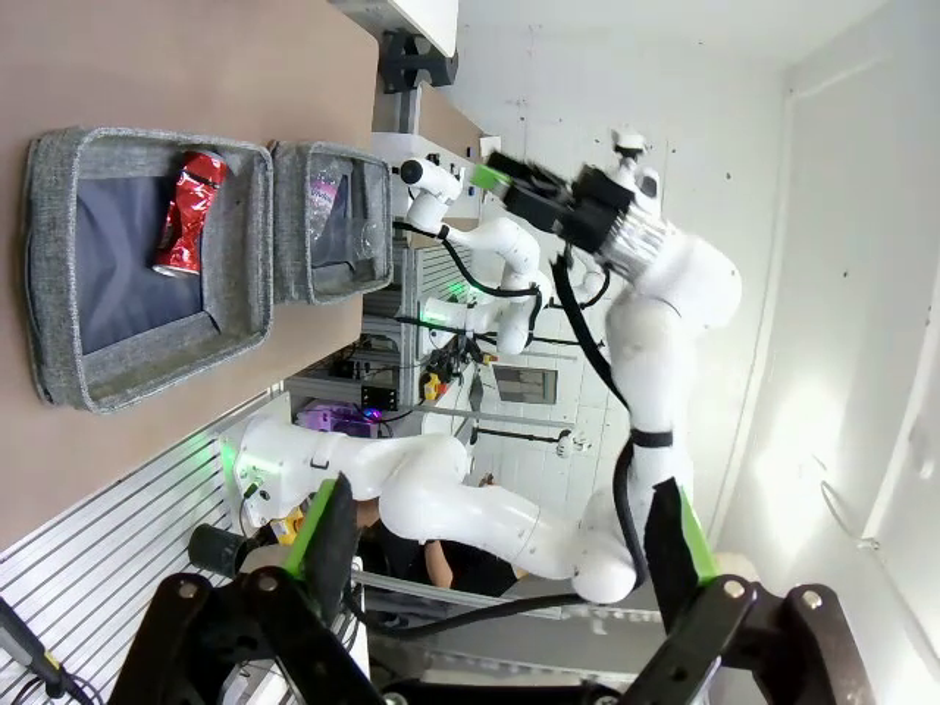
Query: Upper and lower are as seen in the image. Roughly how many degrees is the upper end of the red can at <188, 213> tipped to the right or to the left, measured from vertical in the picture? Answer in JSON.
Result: {"direction": "right", "degrees": 15}
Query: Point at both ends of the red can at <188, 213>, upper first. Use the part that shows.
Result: <207, 151> and <172, 276>
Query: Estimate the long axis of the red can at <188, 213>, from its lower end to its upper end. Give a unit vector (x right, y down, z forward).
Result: (0.19, -0.98, 0.04)
